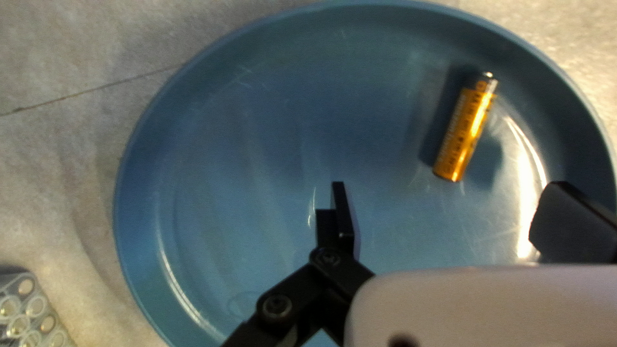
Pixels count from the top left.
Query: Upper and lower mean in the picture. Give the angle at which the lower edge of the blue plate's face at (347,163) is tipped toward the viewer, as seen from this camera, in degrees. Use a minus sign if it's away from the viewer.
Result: -20
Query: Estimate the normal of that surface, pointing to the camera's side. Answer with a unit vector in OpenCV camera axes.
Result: [-0.08, 0.37, -0.93]
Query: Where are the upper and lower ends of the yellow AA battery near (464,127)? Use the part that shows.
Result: (484,71) and (446,179)
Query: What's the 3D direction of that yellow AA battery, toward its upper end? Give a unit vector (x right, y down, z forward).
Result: [0.15, -0.91, -0.40]
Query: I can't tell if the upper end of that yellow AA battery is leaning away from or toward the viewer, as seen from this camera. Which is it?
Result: Toward.
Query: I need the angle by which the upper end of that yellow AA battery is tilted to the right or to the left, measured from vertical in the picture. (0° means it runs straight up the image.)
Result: 19 degrees right.
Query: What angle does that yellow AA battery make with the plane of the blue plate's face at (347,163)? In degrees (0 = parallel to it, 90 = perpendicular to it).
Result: 1 degree.
